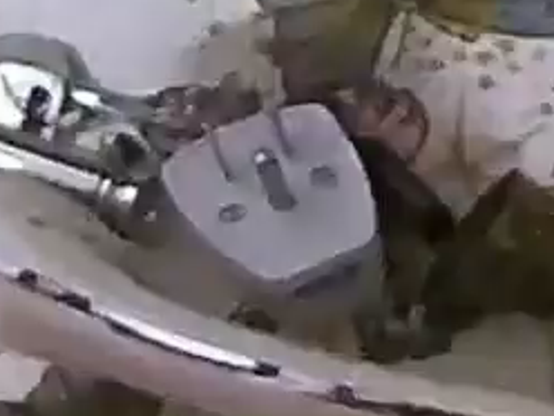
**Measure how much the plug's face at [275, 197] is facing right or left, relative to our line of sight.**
10 degrees left

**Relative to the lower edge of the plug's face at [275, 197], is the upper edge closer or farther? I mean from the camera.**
Farther

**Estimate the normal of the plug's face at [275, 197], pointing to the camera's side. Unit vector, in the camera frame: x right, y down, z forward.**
[-0.14, -0.48, -0.86]

